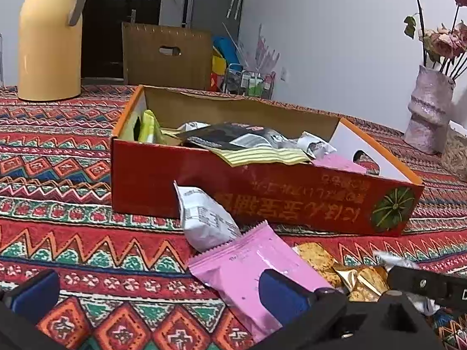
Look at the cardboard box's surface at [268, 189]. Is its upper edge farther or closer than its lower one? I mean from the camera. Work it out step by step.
Normal (right, down, forward): [0.14, 0.52, -0.84]
Result: closer
